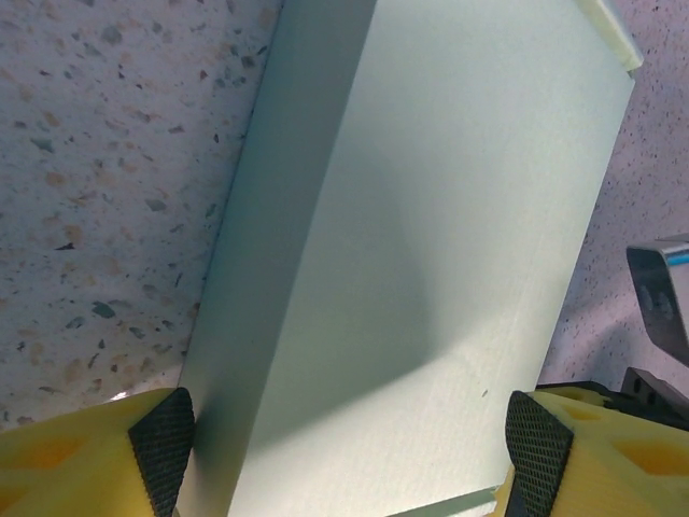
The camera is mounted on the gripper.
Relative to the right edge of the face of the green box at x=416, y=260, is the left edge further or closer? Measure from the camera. Closer
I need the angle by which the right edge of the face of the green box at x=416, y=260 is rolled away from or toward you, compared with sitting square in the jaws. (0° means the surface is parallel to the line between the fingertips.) 34° away
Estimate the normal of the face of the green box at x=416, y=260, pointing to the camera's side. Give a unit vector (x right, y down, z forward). (0.54, 0.21, -0.81)
